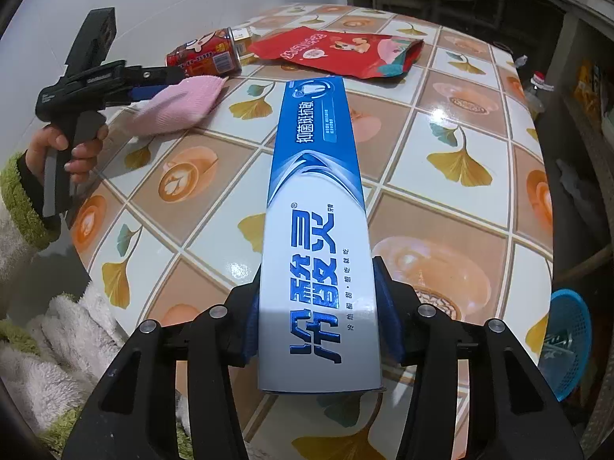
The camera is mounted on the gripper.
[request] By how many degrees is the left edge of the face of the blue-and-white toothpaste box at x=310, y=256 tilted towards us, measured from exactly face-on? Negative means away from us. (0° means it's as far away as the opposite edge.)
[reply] -2
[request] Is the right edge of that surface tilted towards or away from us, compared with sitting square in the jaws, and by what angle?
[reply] 0°
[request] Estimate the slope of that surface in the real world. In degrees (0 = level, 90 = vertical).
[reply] 6°
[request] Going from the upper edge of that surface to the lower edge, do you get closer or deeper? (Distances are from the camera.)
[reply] Closer
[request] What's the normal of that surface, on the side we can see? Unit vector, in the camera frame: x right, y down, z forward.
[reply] x=-0.05, y=-0.46, z=-0.88
